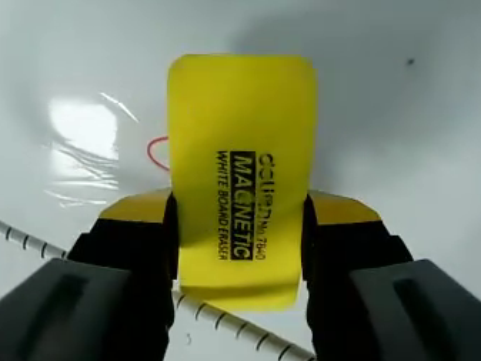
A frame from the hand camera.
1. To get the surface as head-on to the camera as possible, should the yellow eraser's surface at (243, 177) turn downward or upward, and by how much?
turn it up by 21 degrees
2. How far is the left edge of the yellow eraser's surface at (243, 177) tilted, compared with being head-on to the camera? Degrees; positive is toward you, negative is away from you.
1
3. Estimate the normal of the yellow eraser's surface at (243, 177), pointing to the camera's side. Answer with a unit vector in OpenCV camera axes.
x=0.00, y=0.37, z=-0.93
